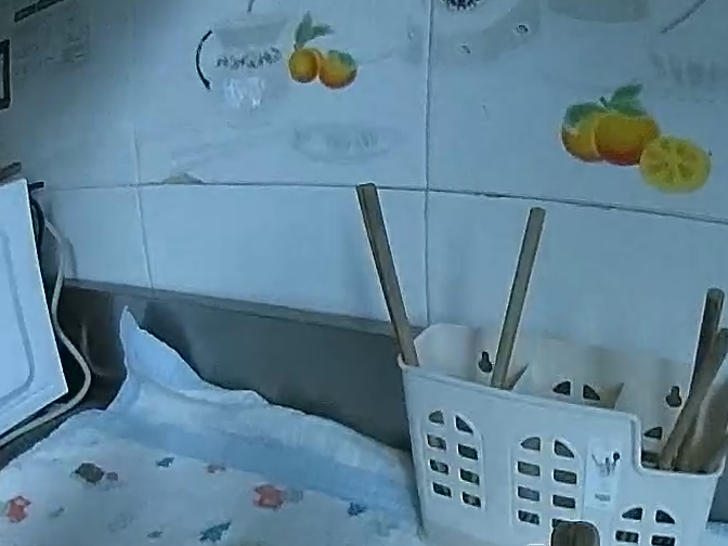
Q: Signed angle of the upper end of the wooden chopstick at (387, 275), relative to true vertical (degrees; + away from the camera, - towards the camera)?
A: 6
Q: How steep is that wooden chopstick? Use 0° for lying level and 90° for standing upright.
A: 77°
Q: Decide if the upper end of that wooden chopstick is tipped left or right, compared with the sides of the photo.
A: Left
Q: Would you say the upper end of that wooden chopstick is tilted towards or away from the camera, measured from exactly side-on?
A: Towards
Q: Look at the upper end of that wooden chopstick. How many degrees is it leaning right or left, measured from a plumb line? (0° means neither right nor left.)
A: 12° left
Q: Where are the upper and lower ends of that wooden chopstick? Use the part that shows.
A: (364, 183) and (412, 368)
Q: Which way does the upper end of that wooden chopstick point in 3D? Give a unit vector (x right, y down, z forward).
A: (-0.27, -0.95, -0.18)
